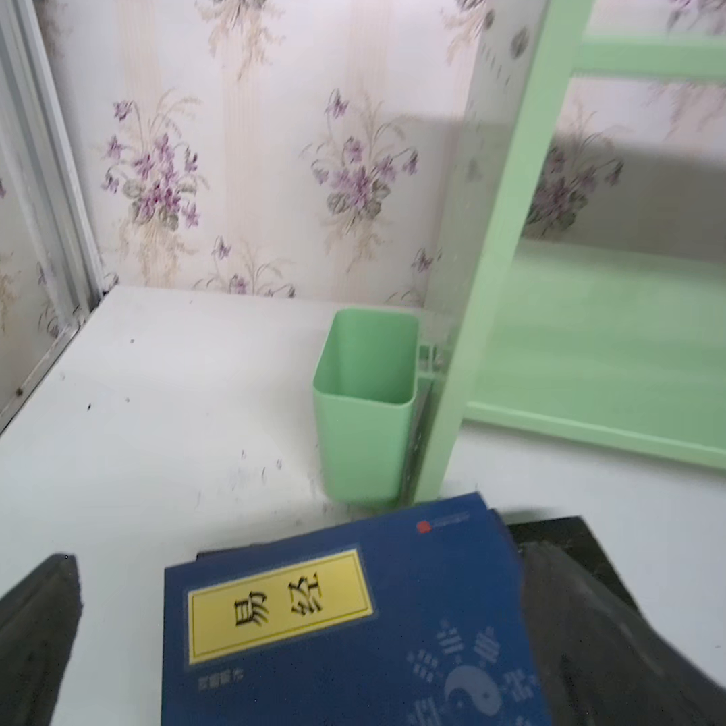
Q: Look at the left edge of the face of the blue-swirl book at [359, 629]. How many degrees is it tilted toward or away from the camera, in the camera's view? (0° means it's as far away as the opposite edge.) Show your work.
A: Normal (right, down, forward): [0.00, -0.71, -0.71]
Result: 0 deg
